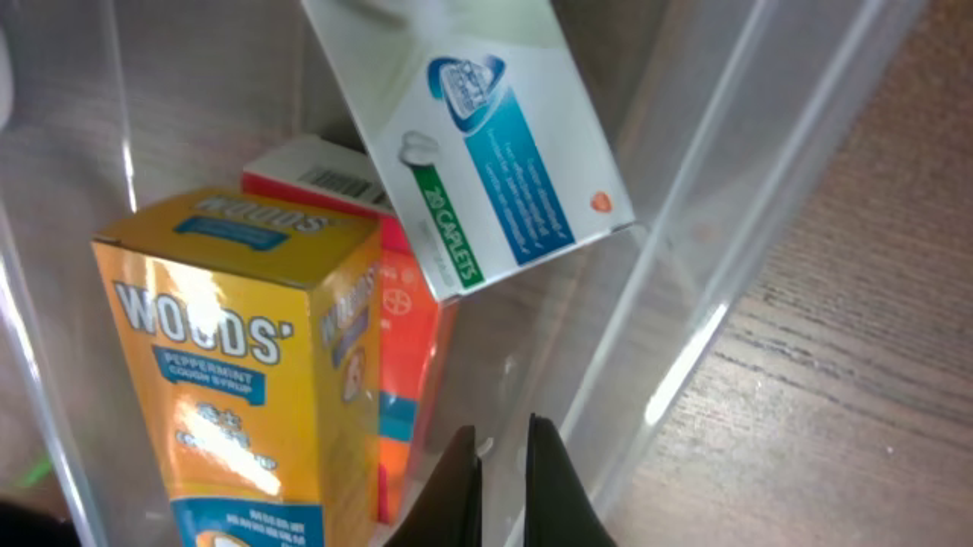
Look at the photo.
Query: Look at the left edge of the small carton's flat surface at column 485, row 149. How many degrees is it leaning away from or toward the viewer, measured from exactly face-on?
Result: Away from the viewer by 7°
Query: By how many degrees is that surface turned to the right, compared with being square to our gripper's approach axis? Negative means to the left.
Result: -7
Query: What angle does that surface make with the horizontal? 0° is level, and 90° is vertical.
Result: 18°
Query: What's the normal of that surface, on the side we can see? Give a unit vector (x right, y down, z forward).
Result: [-0.12, 0.19, -0.98]
